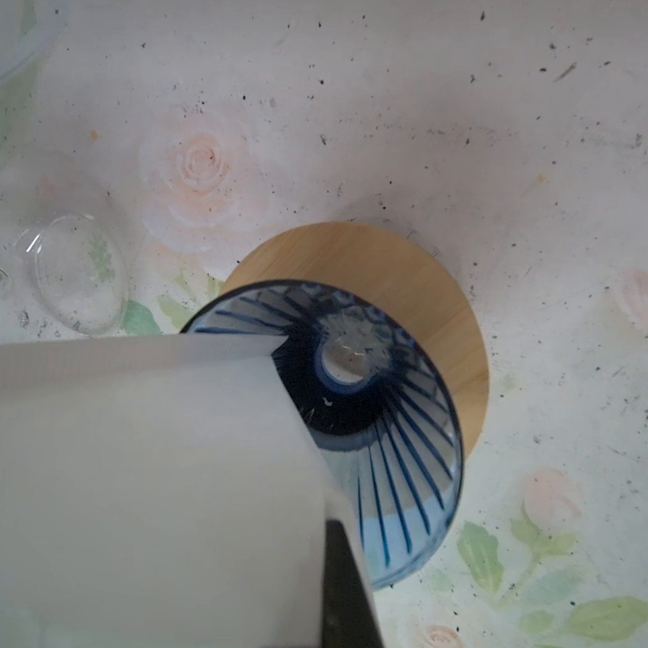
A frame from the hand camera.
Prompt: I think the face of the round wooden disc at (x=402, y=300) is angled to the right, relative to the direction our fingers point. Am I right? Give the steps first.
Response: Normal (right, down, forward): (-0.23, 0.25, -0.94)
Fingers: (-0.02, -0.49, 0.87)
Result: no

